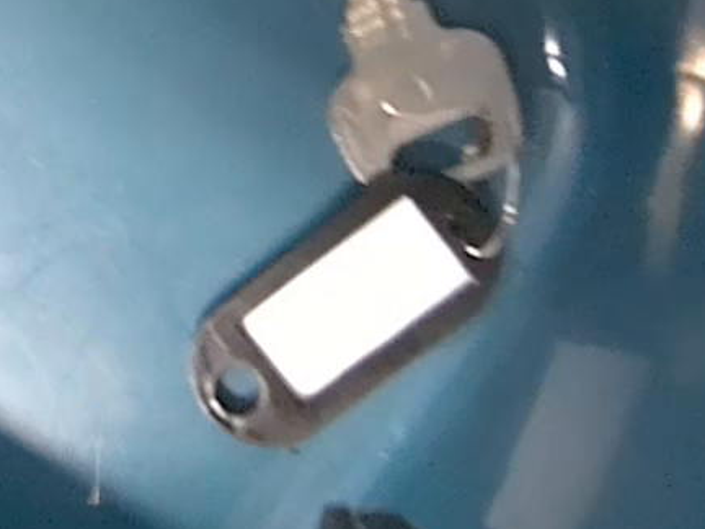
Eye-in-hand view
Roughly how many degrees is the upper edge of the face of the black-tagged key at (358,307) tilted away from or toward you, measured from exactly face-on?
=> Toward by 20°.
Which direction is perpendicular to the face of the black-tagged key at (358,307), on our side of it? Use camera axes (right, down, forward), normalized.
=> x=0.15, y=0.30, z=-0.94
